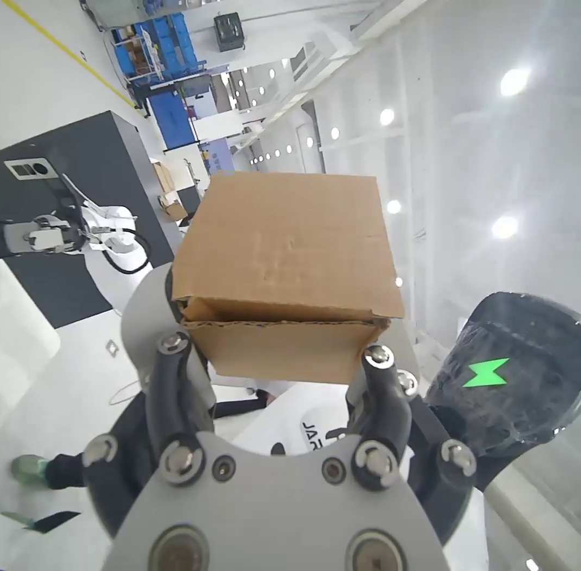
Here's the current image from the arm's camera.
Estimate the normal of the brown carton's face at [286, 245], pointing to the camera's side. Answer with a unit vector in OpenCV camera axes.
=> (0.03, -0.58, -0.81)
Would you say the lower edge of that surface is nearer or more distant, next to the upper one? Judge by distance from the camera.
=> nearer
